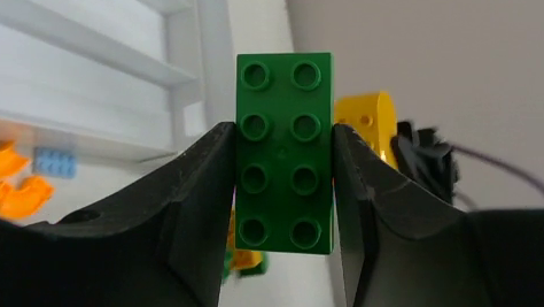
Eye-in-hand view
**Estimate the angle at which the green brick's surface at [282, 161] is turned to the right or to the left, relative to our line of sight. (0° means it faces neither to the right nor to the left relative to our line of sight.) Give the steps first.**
Normal (right, down, forward): (-0.16, 0.06, -0.98)
Result: 8 degrees left

